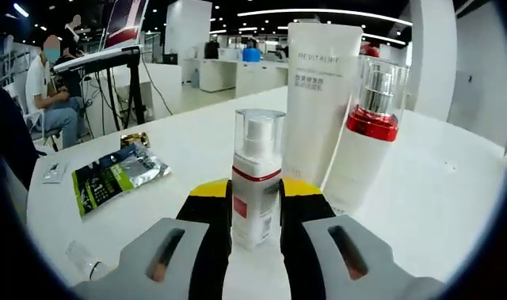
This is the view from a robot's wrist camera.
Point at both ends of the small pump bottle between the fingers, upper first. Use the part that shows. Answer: (262, 109) and (247, 249)
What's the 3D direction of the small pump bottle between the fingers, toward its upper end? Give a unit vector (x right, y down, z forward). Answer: [0.08, -0.93, -0.36]
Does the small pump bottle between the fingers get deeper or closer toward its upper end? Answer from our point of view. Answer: closer
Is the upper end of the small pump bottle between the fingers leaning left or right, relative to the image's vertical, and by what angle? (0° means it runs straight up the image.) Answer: 6 deg right
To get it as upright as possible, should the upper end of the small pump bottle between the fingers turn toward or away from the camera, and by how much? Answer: turn it 12 deg toward the camera
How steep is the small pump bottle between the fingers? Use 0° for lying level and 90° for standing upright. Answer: 78 deg
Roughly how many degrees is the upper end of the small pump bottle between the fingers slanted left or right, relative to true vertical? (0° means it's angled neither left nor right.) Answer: 1 deg right
